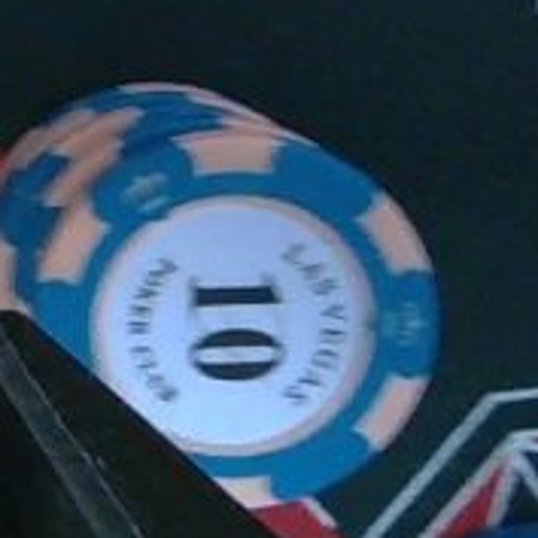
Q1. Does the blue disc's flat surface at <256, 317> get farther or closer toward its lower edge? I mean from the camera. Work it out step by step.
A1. Normal (right, down, forward): (0.34, 0.34, -0.88)
Result: farther

